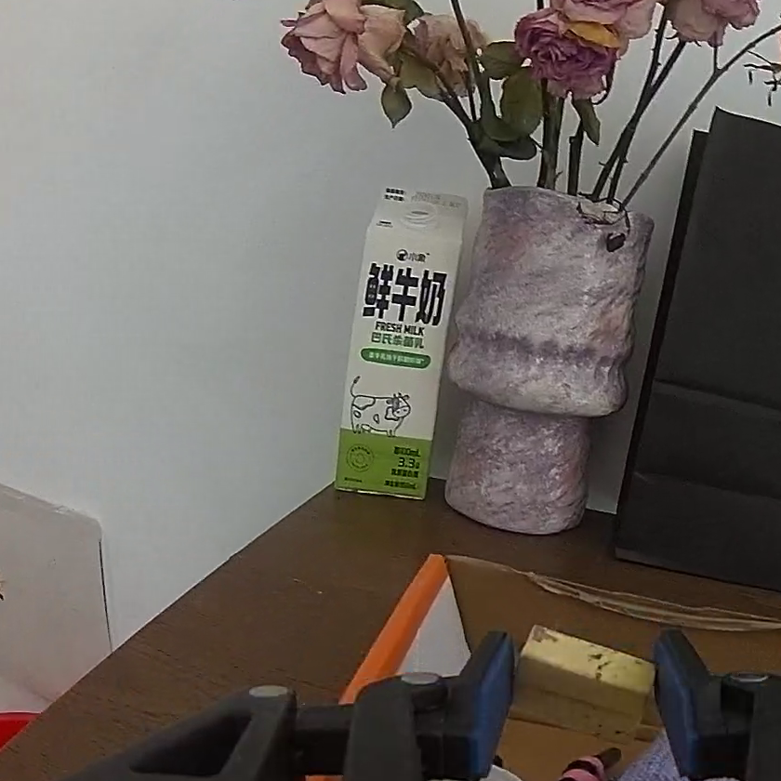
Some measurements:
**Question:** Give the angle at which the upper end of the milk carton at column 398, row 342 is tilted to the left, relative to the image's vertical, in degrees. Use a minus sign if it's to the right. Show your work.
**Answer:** Ends: upper column 425, row 191; lower column 377, row 493
Result: -9

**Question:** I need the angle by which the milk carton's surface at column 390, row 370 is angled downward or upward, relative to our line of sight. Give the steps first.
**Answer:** Normal (right, down, forward): (-0.09, 0.17, -0.98)
Result: 8° down.

